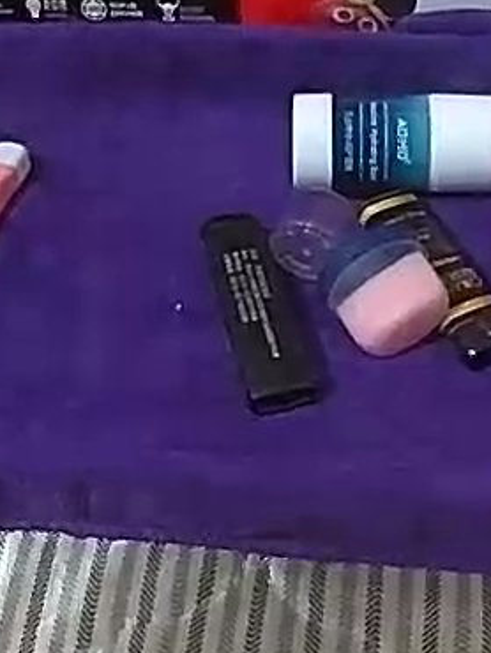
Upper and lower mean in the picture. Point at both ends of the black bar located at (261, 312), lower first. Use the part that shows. (294, 411) and (229, 212)
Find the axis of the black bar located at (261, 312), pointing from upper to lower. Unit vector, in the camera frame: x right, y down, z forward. (0.23, 0.75, -0.63)
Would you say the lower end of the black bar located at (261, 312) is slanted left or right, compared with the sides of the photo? right
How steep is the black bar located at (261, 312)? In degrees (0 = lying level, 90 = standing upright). 3 degrees
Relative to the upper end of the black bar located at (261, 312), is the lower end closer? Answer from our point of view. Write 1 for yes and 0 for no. 1
